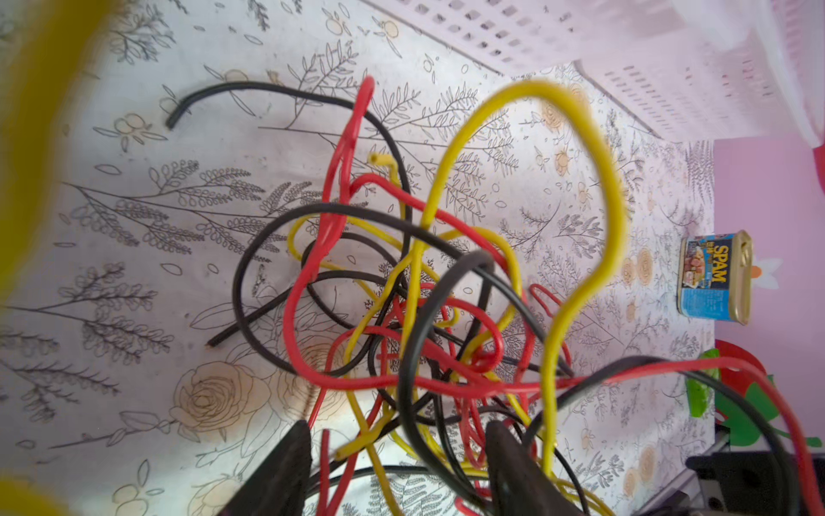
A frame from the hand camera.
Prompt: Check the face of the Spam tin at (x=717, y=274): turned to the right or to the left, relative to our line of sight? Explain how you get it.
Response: Normal (right, down, forward): (-0.80, -0.26, -0.54)
Result: Left.

